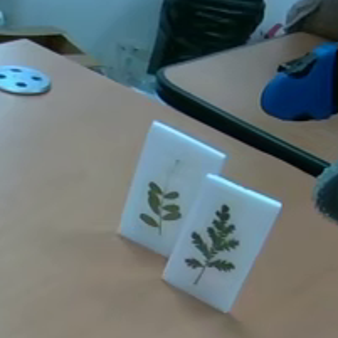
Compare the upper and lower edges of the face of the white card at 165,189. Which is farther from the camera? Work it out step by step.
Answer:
Normal (right, down, forward): x=-0.42, y=0.27, z=-0.87
Result: lower
